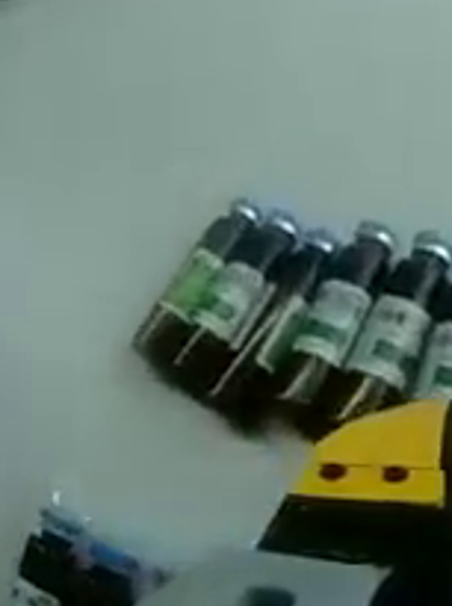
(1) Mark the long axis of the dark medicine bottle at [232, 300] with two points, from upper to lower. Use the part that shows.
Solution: [282, 211] and [186, 389]
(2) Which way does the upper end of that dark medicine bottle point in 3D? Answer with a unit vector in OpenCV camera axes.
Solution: (0.48, -0.83, 0.27)
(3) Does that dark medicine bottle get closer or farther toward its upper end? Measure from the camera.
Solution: farther
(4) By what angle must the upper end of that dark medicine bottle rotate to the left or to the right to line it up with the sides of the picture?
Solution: turn it 28° to the left
